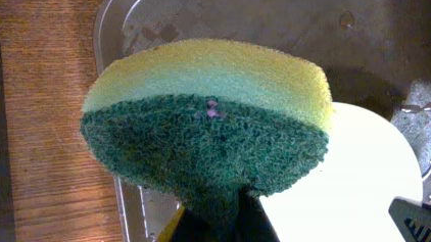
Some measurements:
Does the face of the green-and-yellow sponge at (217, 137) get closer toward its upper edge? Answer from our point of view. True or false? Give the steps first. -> Normal (right, down, forward): x=-0.05, y=0.75, z=-0.66
Result: true
